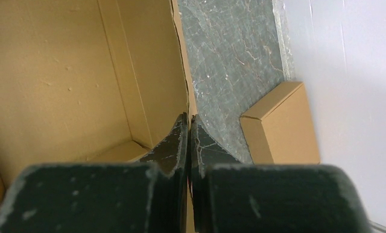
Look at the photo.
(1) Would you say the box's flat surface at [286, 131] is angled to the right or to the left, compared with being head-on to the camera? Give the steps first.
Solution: Normal (right, down, forward): x=0.58, y=0.14, z=-0.81
Result: Right
